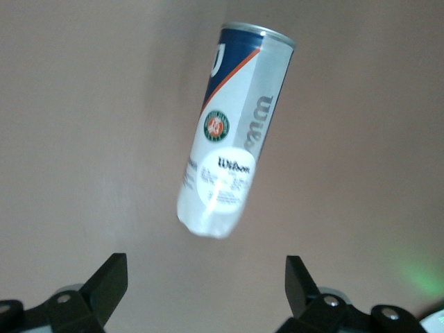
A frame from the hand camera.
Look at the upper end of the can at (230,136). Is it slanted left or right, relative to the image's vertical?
Right.

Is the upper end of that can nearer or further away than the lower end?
Nearer.

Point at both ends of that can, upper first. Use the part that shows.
(260,26) and (203,236)

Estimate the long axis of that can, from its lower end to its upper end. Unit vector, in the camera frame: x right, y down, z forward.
x=0.26, y=-0.93, z=-0.26

